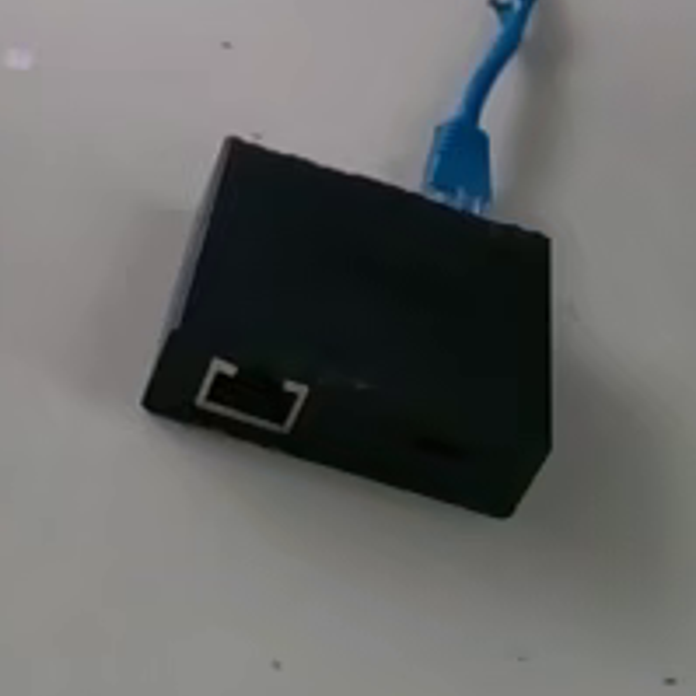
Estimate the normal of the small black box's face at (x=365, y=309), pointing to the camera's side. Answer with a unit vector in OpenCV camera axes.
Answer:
x=0.32, y=-0.58, z=-0.75
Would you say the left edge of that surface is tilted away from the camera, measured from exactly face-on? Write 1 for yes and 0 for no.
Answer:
0
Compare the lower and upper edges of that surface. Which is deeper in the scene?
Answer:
the upper edge
